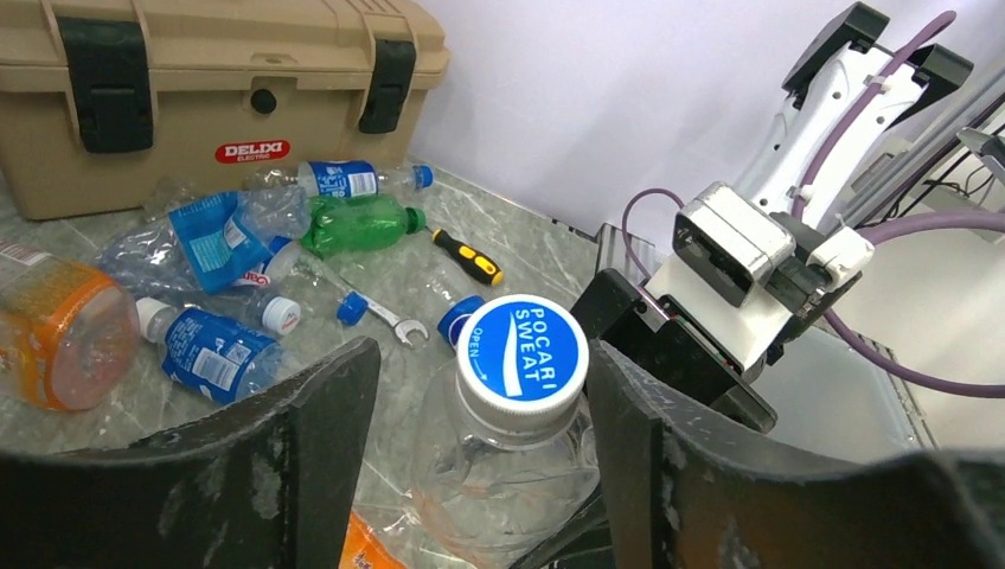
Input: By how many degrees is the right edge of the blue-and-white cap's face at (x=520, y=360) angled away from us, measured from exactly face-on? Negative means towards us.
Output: 6
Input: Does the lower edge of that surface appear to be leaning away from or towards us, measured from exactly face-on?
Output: towards
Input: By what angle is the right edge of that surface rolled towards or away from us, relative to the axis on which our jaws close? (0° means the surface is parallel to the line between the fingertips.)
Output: away by 3°
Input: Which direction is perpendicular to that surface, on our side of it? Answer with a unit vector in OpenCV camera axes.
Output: x=0.06, y=-0.51, z=-0.86
